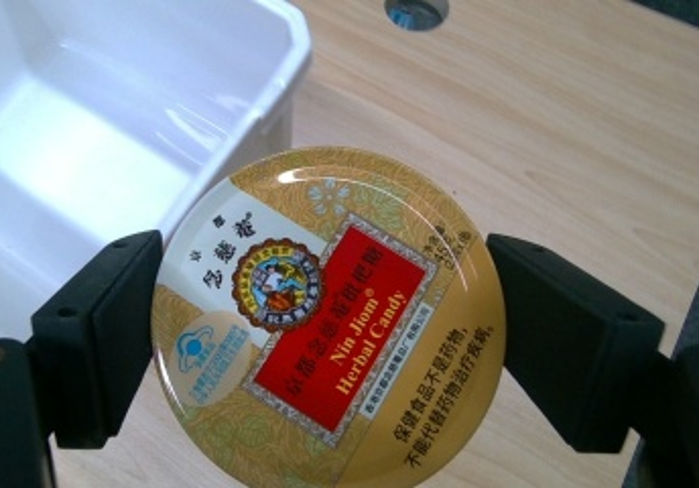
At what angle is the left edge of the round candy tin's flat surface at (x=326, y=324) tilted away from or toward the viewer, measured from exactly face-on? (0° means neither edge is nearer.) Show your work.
Normal (right, down, forward): [0.12, -0.08, -0.99]
Result: 4 deg toward
